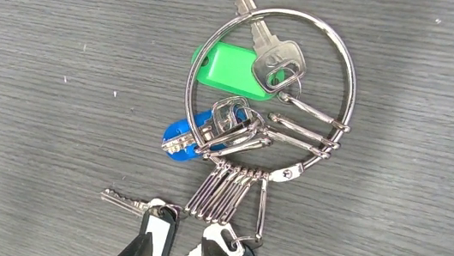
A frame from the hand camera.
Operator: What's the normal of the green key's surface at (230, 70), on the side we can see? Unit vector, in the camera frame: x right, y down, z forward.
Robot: x=-0.15, y=-0.02, z=-0.99
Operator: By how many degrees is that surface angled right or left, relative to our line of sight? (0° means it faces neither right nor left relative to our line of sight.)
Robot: 8 degrees left
